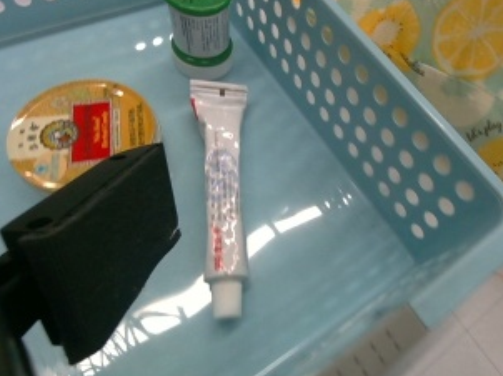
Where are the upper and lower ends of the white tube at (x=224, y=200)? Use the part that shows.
(x=220, y=82) and (x=228, y=319)

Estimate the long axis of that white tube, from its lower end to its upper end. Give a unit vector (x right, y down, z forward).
[-0.06, -0.88, 0.46]

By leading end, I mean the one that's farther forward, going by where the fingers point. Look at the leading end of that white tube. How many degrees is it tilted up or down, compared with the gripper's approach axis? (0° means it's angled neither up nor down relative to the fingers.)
46 deg up

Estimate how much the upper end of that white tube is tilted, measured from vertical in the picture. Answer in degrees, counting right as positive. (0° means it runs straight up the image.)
-2

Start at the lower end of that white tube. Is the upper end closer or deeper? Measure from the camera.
deeper

